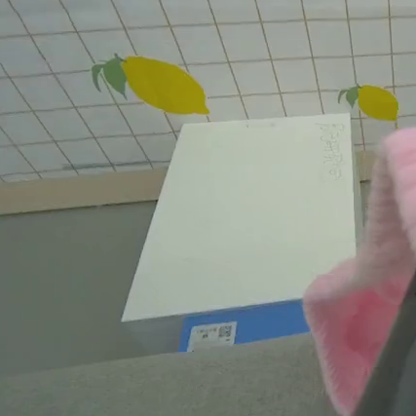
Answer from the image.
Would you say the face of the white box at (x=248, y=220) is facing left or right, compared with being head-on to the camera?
Left.
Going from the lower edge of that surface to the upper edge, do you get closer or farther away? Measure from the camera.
Farther away.
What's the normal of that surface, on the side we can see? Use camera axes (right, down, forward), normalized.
(-0.29, -0.64, -0.71)
